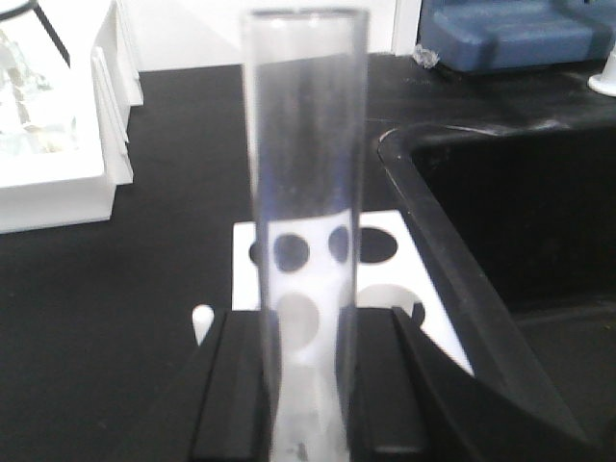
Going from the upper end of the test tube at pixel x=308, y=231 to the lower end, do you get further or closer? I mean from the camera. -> further
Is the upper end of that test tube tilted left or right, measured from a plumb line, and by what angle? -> right by 2°
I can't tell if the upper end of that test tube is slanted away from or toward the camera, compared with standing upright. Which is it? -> away
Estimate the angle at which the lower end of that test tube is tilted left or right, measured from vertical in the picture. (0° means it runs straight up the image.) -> left by 1°
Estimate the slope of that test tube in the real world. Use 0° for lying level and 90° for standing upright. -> 76°
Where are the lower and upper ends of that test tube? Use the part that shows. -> x=305, y=461 and x=310, y=9
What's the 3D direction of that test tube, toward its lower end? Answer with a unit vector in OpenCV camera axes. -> x=-0.01, y=0.89, z=0.46
